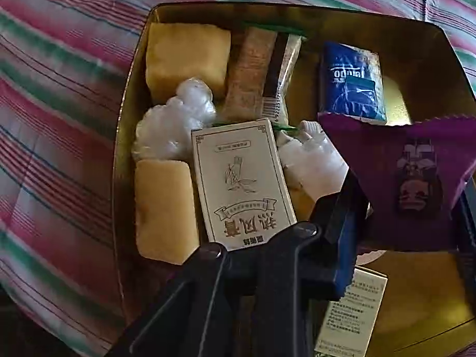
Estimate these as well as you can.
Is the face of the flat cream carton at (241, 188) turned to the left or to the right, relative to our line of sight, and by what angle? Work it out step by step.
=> Normal (right, down, forward): [-0.12, -0.26, -0.96]
Result: left by 7 degrees
